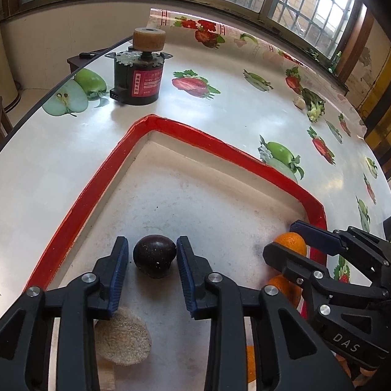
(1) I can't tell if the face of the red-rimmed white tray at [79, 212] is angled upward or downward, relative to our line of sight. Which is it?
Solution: downward
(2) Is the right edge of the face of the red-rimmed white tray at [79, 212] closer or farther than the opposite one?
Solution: farther
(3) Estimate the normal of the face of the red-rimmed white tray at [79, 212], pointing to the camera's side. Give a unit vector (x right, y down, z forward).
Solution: x=0.95, y=0.30, z=-0.11
